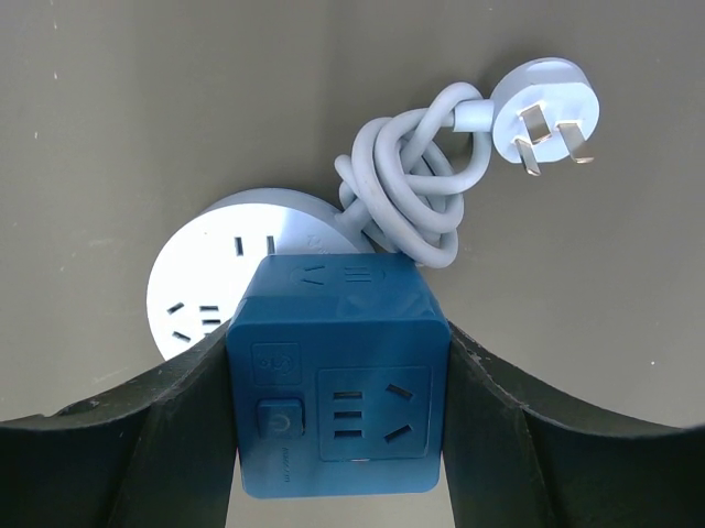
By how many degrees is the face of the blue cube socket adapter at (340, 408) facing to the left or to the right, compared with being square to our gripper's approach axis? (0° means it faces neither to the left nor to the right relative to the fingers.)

to the right by 2 degrees

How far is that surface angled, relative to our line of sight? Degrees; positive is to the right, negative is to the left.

1

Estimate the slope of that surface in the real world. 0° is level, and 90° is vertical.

7 degrees

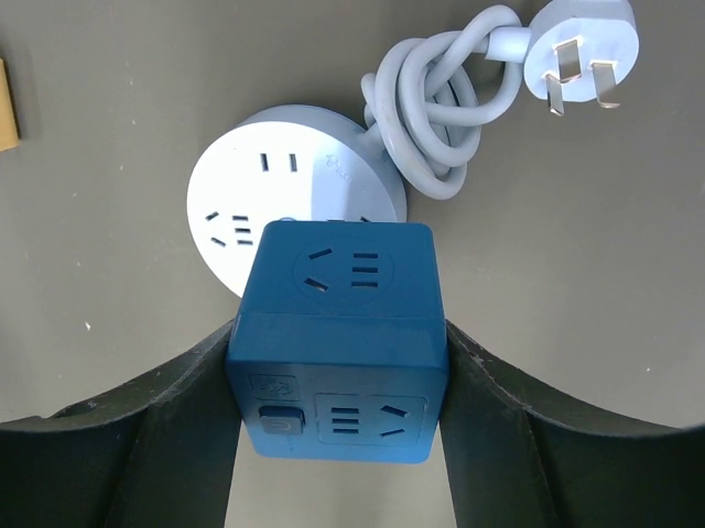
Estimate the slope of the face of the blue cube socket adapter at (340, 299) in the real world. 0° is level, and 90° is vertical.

75 degrees

